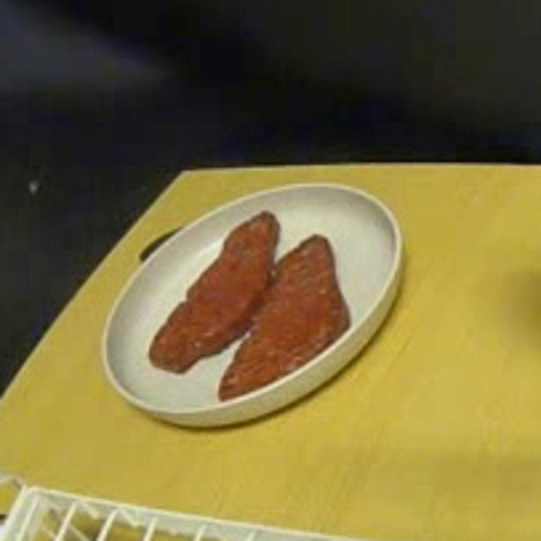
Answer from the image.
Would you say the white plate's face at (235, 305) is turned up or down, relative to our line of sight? up
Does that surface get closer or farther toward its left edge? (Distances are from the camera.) farther
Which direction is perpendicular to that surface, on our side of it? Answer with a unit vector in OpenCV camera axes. (-0.44, -0.68, -0.58)
